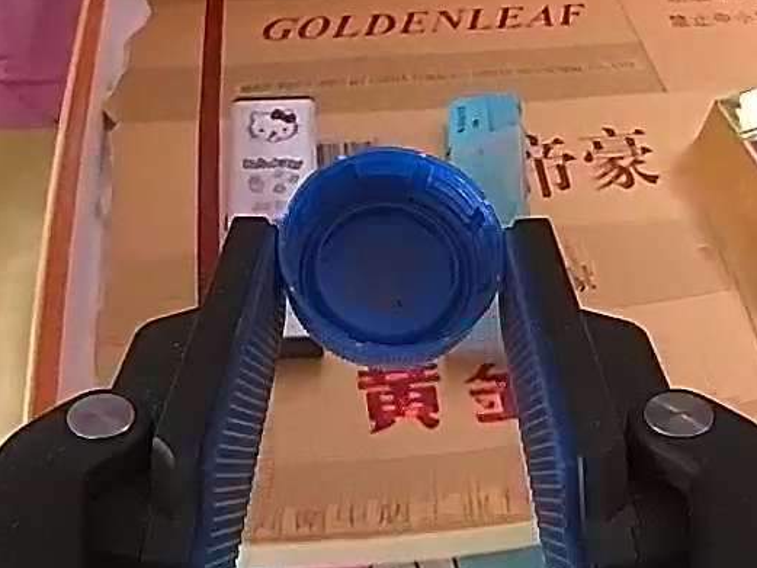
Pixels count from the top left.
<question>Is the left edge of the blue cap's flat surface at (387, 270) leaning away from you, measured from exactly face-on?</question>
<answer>No</answer>
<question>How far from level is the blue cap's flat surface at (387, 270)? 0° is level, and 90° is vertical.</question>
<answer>33°</answer>
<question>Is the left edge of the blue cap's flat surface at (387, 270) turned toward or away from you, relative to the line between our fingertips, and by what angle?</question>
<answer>Toward by 8°</answer>
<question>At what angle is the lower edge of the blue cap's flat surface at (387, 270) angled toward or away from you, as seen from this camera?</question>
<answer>Away by 1°</answer>
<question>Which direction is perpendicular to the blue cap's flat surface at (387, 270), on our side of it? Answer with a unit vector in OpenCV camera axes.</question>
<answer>(0.14, 0.03, -0.99)</answer>
